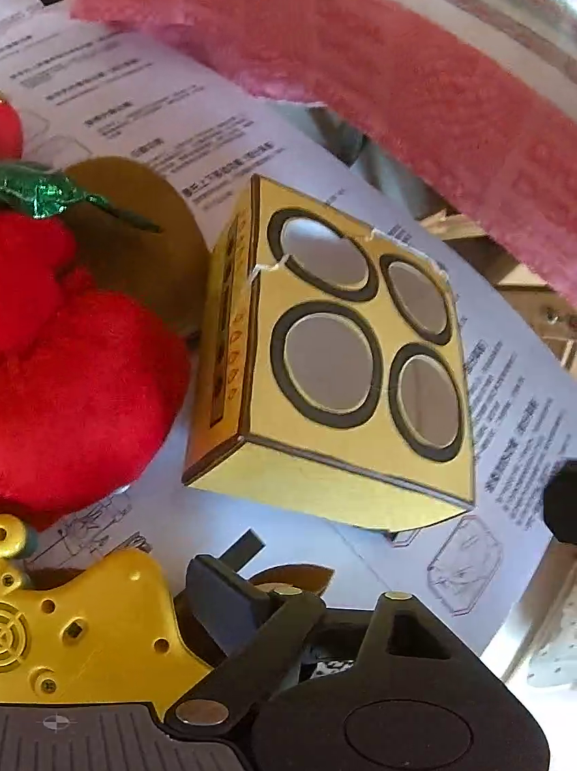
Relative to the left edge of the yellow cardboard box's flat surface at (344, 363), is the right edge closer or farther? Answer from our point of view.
farther
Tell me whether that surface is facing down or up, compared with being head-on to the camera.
up
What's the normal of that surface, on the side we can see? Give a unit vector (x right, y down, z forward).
(0.46, -0.30, -0.84)
